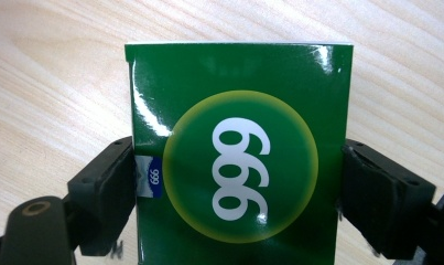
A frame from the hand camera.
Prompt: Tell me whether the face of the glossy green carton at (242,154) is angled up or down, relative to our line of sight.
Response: Down.

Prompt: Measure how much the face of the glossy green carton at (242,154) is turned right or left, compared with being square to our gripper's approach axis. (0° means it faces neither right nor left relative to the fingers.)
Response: Left by 1 deg.

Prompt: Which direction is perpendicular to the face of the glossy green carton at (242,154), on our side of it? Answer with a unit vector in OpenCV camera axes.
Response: (0.03, 0.15, -0.99)

